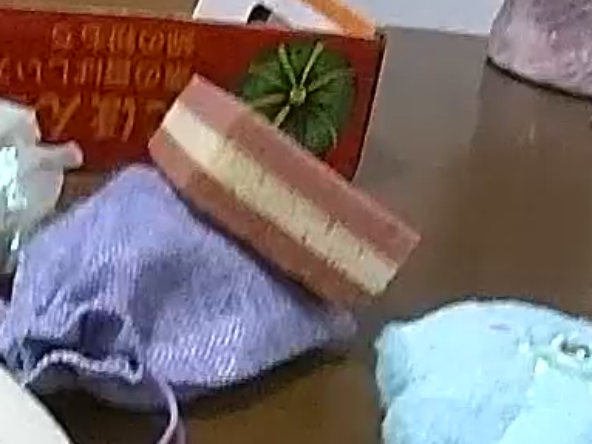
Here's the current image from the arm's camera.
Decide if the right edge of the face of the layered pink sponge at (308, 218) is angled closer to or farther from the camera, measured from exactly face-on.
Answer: Farther.
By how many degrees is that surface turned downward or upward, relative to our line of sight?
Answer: 11 degrees down.
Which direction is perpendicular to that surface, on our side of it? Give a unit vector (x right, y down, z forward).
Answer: (0.24, 0.18, -0.95)
